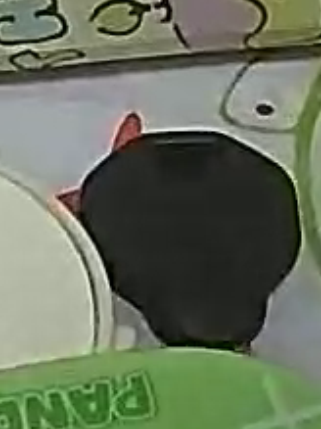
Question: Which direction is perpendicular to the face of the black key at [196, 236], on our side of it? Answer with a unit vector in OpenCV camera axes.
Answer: [0.08, -0.63, -0.77]

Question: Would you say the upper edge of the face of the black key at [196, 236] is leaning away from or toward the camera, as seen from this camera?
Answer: away from the camera

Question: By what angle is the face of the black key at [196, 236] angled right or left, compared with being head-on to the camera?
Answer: right by 7°

